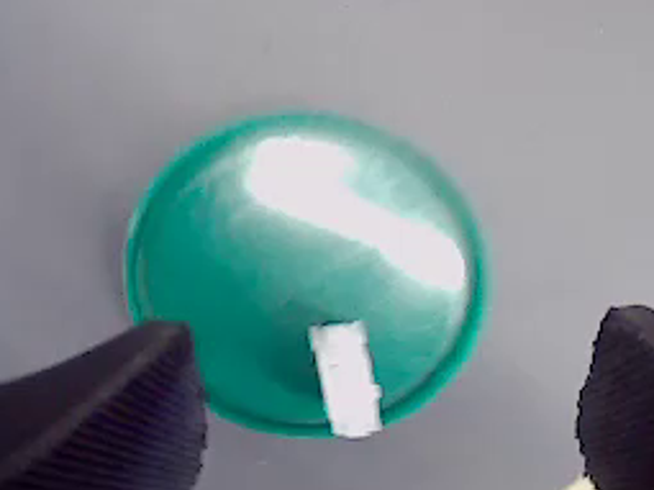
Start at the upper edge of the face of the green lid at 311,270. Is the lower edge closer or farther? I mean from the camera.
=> Farther
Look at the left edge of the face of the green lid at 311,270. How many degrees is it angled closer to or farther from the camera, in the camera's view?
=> 0°
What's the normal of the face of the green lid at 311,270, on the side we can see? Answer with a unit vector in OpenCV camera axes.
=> (0.01, 0.17, -0.99)
